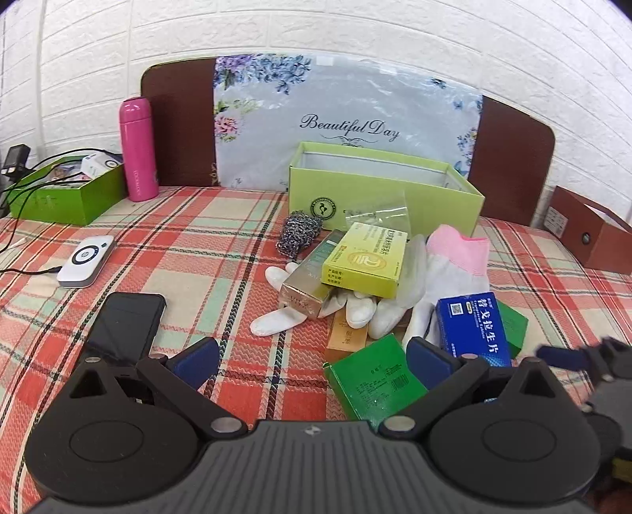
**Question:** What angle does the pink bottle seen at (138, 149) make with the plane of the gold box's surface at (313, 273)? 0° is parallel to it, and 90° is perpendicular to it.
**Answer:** 78°

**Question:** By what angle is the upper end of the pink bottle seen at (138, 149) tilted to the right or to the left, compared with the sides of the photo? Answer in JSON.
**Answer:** {"direction": "left", "degrees": 6}

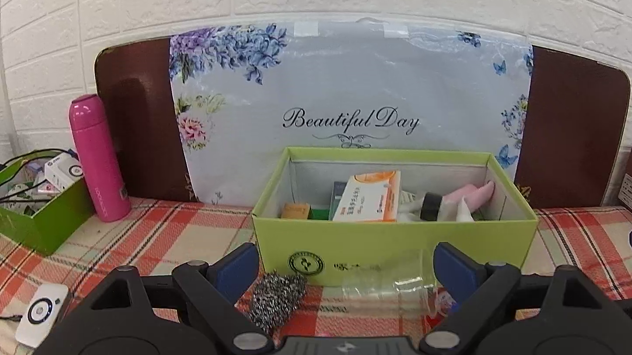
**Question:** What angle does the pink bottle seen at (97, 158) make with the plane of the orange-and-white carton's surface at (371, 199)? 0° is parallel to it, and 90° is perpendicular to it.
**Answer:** 82°

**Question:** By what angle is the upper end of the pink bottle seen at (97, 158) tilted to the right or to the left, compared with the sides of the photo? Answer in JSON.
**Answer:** {"direction": "left", "degrees": 17}

